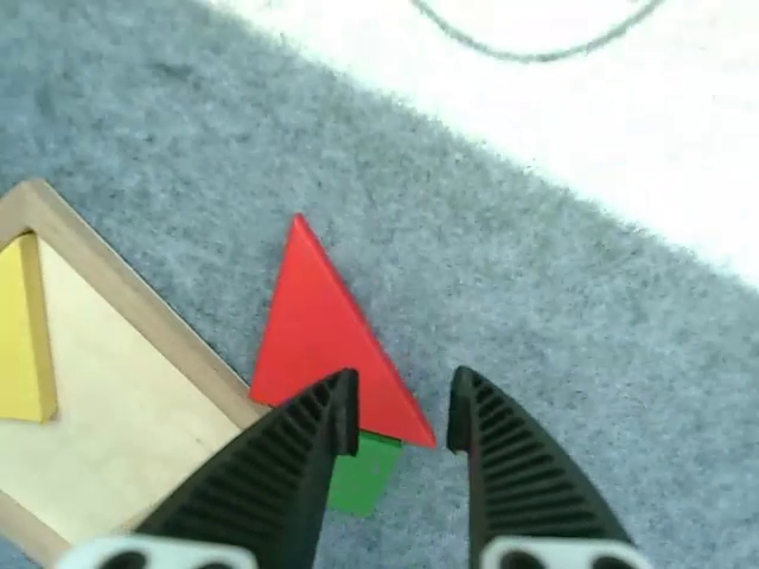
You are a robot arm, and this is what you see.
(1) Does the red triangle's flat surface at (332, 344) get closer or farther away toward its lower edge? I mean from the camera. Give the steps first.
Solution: Normal (right, down, forward): [-0.07, 0.36, -0.93]
Result: farther away
